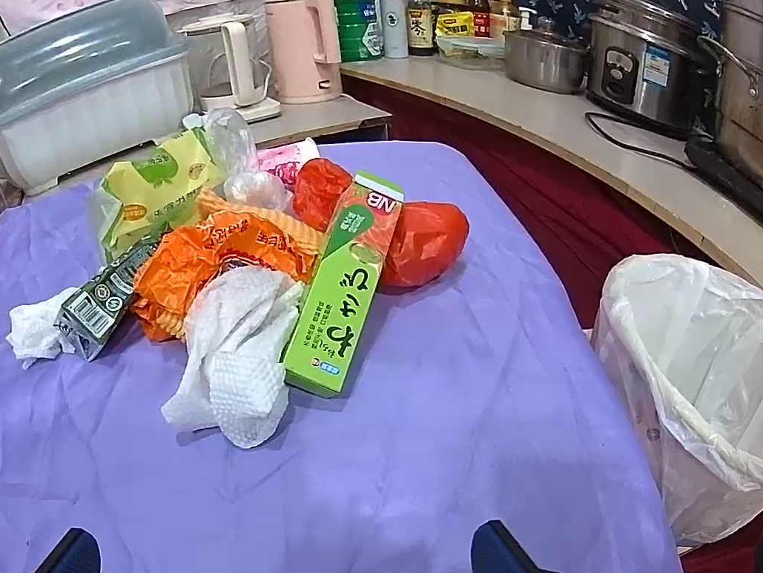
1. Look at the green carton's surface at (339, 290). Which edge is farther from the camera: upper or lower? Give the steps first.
Normal (right, down, forward): (0.34, -0.38, -0.86)
Result: upper
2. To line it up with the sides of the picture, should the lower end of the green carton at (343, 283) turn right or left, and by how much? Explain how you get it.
Ends: lower (305, 390); upper (380, 177)
Result: turn it 19° right
